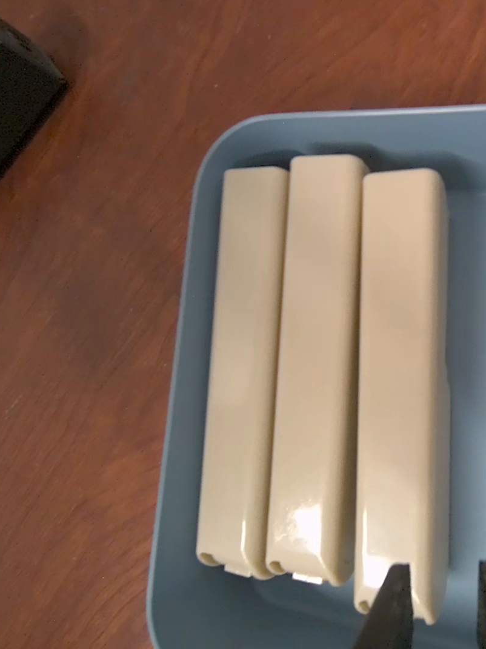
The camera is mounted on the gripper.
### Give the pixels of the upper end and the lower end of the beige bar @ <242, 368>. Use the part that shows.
<255, 162> and <228, 584>

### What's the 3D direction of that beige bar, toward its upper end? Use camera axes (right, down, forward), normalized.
(0.08, -0.99, 0.06)

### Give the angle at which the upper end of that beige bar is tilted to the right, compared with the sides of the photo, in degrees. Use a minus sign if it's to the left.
4

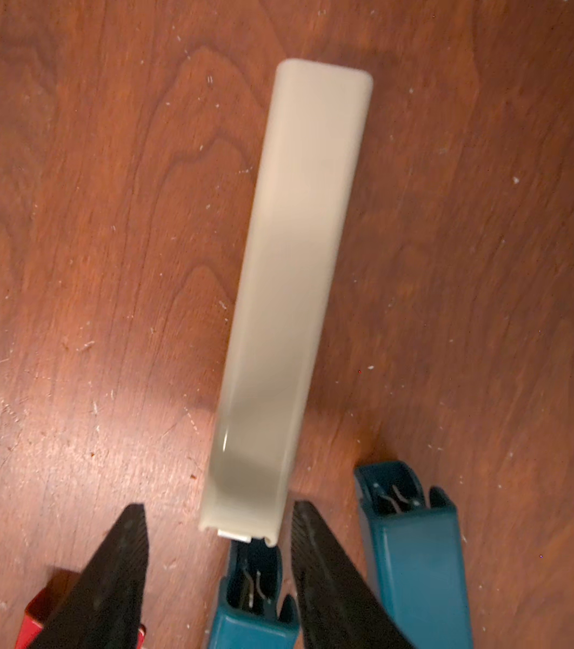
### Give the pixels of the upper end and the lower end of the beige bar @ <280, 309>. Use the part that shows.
<328, 63> and <236, 539>

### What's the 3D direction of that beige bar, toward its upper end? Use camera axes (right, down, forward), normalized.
(0.20, -0.97, -0.11)

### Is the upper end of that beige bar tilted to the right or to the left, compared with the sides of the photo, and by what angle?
11° right

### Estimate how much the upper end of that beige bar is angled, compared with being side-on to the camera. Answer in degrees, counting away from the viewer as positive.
-6

